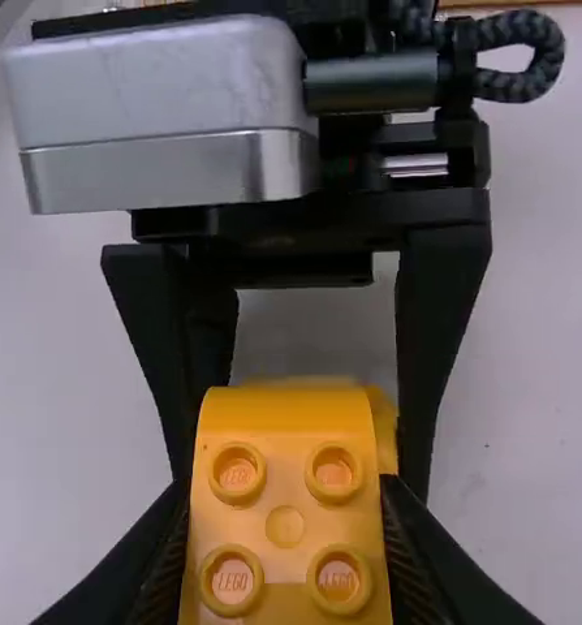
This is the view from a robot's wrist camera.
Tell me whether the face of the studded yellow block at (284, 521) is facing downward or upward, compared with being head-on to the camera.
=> upward
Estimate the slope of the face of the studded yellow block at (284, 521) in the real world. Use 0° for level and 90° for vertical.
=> 7°
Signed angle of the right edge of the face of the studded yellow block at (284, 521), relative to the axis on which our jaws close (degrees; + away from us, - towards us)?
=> 1
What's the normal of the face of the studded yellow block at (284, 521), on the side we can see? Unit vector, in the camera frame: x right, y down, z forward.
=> [0.00, -0.53, -0.85]
